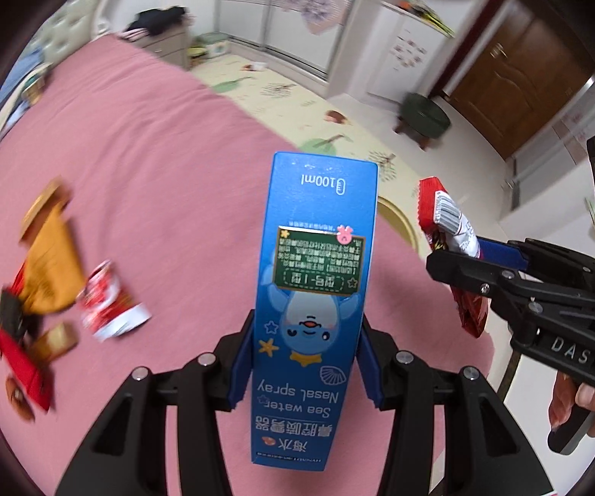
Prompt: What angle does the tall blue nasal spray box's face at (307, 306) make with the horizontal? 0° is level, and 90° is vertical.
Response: 25°

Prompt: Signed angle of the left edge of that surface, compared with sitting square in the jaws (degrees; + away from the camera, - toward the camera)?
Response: 2

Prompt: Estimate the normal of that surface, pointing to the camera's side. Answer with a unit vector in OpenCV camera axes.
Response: x=-0.05, y=-0.01, z=-1.00

